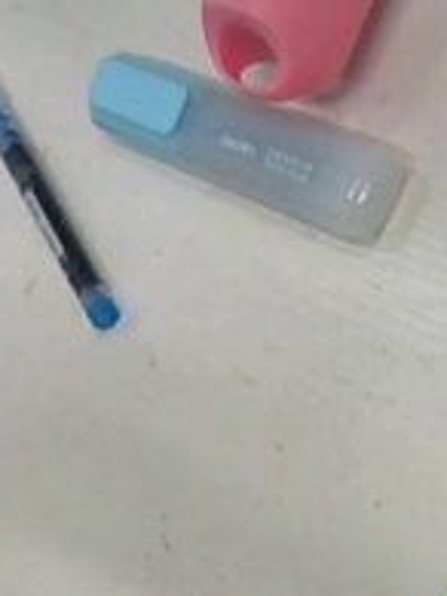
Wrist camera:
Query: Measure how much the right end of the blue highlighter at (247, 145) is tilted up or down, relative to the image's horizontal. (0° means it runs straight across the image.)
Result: 23° down
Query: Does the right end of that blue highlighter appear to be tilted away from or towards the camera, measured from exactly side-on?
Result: Towards
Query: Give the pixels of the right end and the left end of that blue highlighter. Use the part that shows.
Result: (396, 207) and (92, 81)
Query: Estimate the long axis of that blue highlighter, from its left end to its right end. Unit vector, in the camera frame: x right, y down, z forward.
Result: [0.73, 0.34, -0.60]
